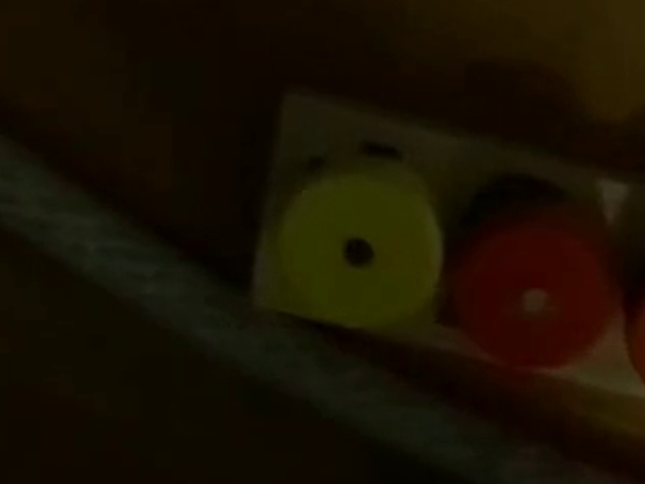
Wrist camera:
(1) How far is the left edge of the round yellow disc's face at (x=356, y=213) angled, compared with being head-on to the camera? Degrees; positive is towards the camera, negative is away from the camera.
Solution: -10
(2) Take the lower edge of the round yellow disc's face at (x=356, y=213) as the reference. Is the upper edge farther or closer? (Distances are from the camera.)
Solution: closer
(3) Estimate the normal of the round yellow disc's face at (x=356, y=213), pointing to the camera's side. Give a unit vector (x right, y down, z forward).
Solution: [-0.19, 0.31, -0.93]
